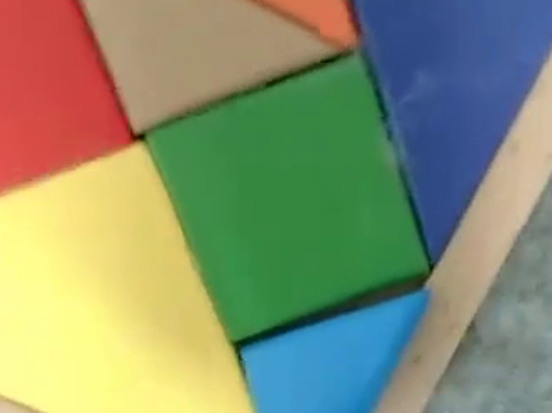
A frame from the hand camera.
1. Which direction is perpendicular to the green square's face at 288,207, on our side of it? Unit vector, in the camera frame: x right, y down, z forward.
(-0.09, 0.14, -0.99)
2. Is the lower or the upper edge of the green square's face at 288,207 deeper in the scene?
The lower edge.
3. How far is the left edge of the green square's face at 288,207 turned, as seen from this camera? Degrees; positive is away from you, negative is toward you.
4
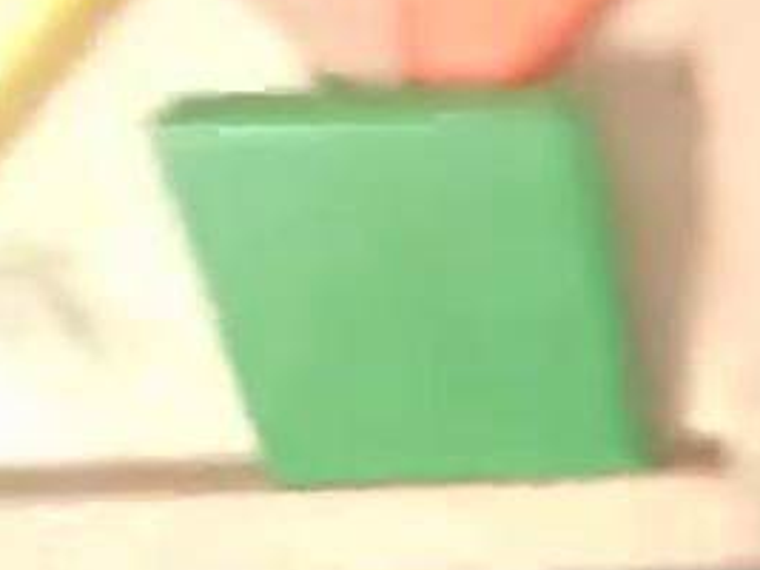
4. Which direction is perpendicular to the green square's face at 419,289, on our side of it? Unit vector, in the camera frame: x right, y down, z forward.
(-0.28, 0.37, -0.89)
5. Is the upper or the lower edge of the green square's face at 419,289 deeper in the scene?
The lower edge.
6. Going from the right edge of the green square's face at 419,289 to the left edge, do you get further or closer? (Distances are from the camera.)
Further.
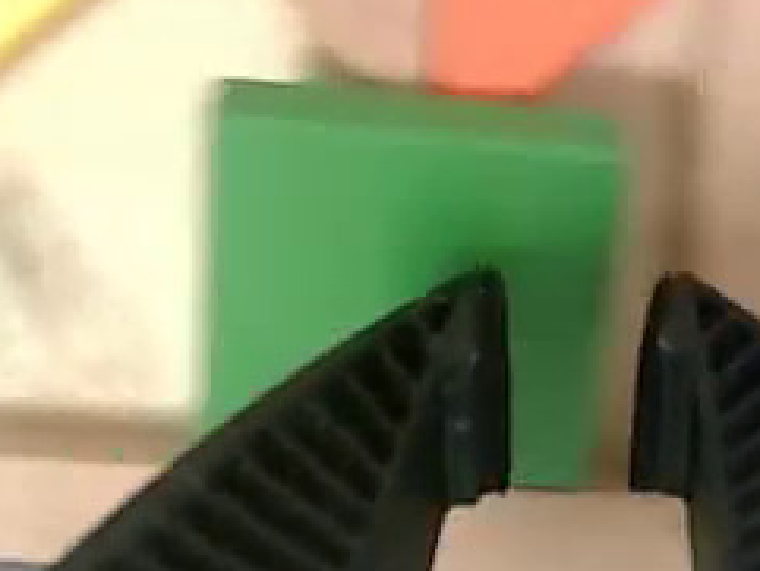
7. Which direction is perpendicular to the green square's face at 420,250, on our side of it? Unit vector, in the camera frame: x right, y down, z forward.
(-0.02, 0.33, -0.95)
